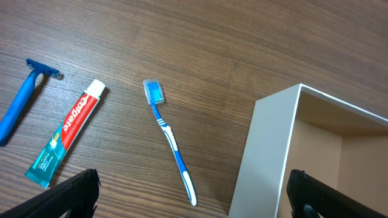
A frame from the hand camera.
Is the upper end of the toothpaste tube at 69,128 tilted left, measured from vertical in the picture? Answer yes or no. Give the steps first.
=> Ends: upper 99,81; lower 34,184
Result: No
